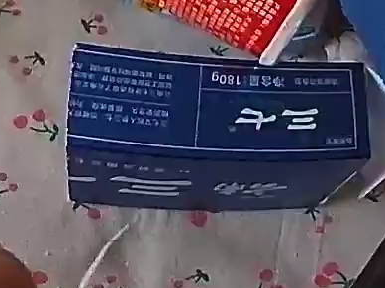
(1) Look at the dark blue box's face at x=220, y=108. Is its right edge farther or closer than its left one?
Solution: farther
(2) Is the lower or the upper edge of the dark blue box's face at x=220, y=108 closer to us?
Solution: lower
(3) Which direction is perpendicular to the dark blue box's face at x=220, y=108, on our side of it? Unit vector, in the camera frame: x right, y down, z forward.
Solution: [0.19, -0.27, -0.94]
